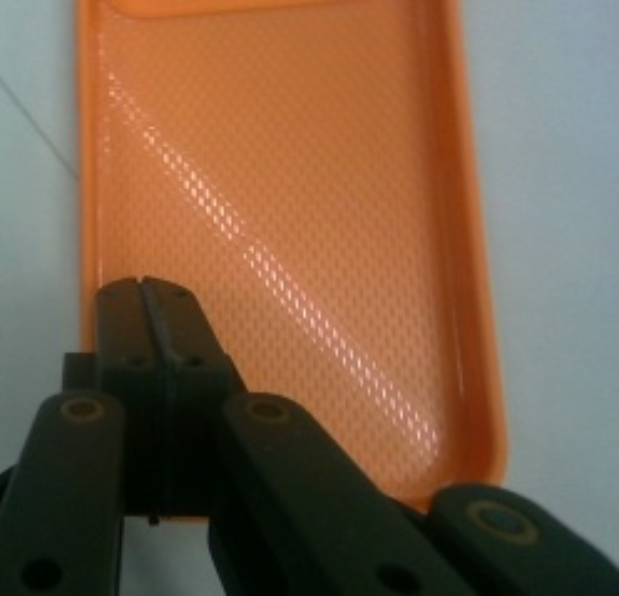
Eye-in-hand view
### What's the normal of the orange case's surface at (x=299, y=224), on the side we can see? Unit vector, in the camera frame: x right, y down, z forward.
(0.25, -0.13, -0.96)

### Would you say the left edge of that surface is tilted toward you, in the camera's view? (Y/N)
Y

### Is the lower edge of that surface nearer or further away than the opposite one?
nearer

